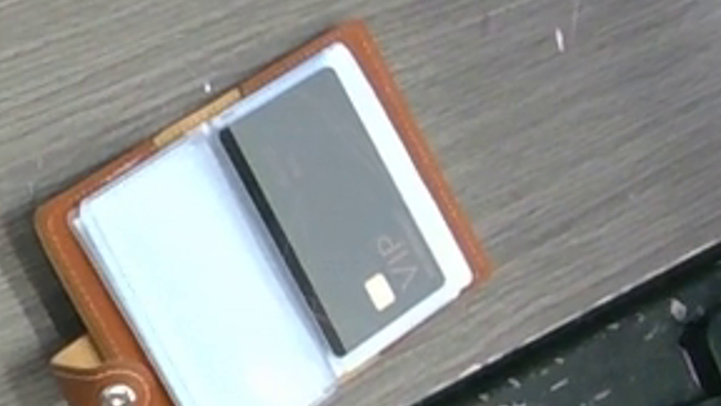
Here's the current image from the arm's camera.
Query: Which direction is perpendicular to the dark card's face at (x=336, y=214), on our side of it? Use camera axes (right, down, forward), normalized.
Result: [0.68, -0.17, -0.71]
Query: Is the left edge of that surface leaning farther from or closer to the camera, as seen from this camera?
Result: Closer to the camera.
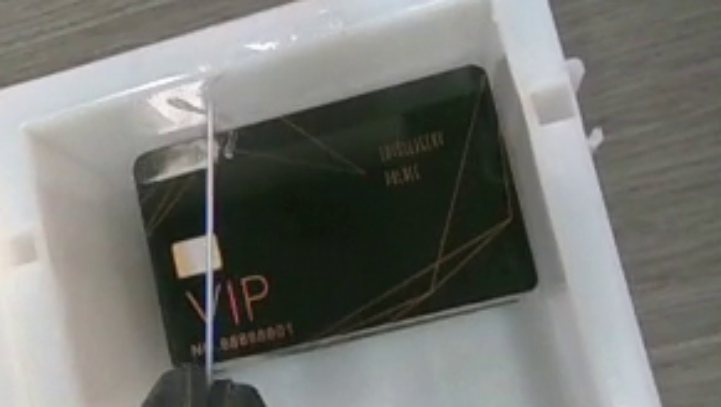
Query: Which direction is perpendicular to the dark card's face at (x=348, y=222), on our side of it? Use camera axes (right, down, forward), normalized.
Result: [-0.08, -0.12, -0.99]
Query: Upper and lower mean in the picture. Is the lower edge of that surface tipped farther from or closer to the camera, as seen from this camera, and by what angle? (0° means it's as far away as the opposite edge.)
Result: Closer to the camera by 6°.
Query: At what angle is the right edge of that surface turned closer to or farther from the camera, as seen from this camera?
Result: Closer to the camera by 5°.
